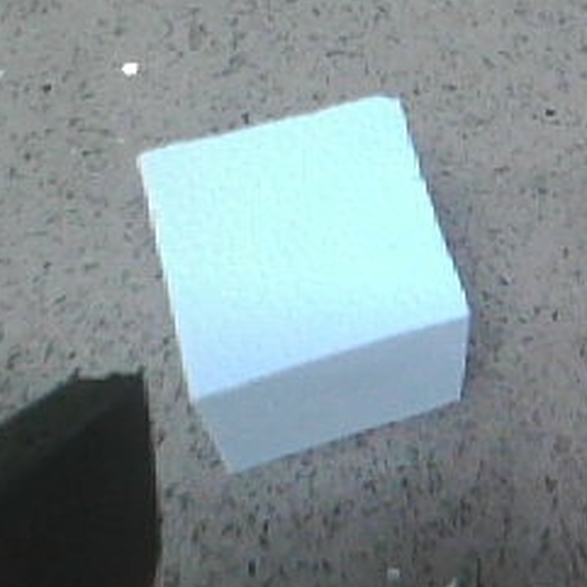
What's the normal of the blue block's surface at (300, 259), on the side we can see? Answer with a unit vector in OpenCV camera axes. (-0.09, -0.38, -0.92)
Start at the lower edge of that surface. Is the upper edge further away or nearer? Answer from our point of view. further away
